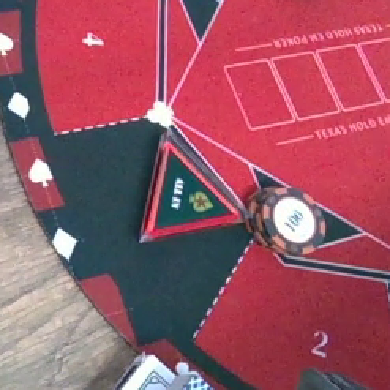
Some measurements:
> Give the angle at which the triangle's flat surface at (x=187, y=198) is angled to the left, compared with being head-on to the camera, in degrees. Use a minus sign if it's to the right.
-29
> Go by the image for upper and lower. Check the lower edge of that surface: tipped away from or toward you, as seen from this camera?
Toward me
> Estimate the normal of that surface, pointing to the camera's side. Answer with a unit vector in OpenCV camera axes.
[0.47, -0.33, -0.82]
